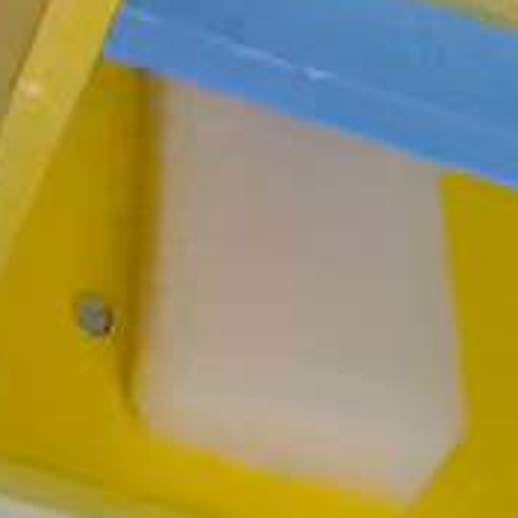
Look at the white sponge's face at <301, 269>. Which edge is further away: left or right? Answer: Right.
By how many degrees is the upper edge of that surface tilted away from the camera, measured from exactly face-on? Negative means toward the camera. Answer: 34
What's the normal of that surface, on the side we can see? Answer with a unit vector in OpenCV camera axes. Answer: x=0.32, y=-0.52, z=-0.79
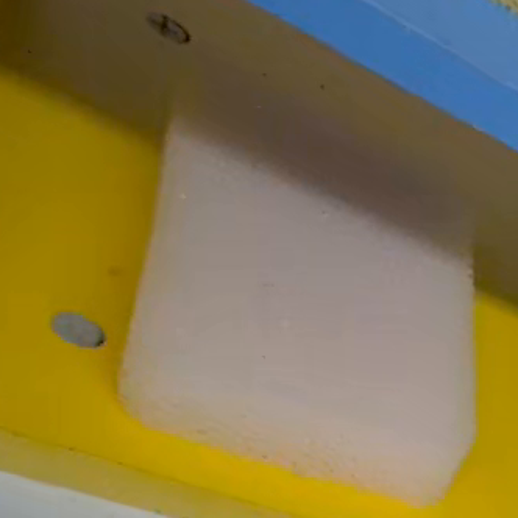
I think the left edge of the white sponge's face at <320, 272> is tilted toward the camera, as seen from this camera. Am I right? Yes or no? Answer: Yes.
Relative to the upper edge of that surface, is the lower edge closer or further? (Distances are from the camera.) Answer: Closer.
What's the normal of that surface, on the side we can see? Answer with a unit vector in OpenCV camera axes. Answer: x=0.27, y=-0.71, z=-0.65
